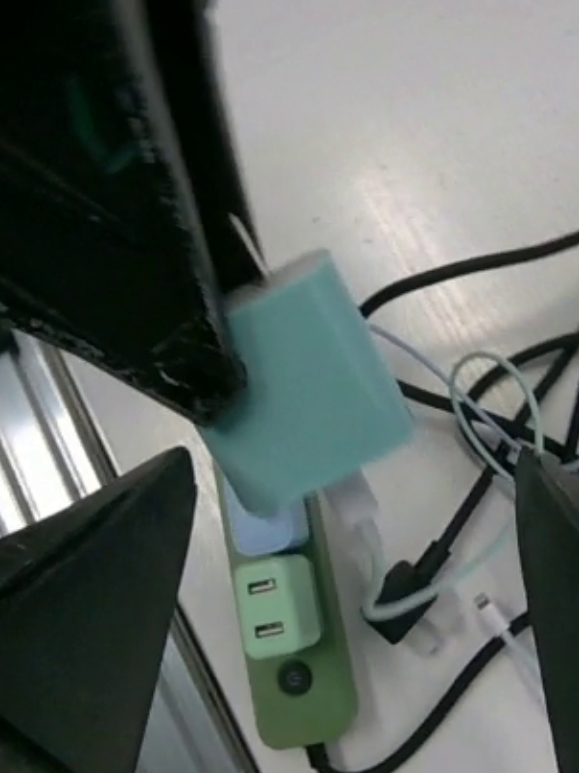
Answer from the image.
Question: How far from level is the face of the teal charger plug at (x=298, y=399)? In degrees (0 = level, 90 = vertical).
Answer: 27°

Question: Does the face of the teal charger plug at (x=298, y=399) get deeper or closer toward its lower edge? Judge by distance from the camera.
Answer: Deeper

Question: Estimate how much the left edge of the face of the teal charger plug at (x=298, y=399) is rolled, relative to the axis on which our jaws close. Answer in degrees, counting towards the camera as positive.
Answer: 6

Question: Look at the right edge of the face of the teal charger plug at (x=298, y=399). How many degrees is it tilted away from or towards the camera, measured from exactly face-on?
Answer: 1° towards

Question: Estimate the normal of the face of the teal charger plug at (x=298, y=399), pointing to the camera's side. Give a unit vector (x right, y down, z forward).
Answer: (-0.03, 0.24, -0.97)

